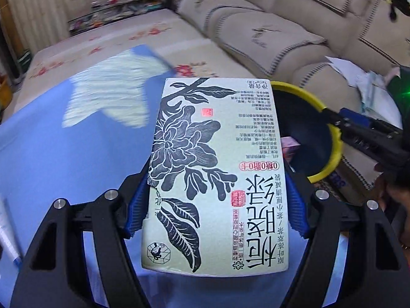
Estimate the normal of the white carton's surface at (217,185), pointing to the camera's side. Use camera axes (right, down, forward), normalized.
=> x=-0.07, y=-0.37, z=-0.93
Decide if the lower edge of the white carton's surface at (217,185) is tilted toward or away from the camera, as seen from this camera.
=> Toward the camera.
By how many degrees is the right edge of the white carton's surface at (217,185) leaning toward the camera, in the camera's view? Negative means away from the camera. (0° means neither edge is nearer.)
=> 1
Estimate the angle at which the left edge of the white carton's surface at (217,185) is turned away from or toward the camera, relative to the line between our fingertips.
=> Away from the camera by 3°.
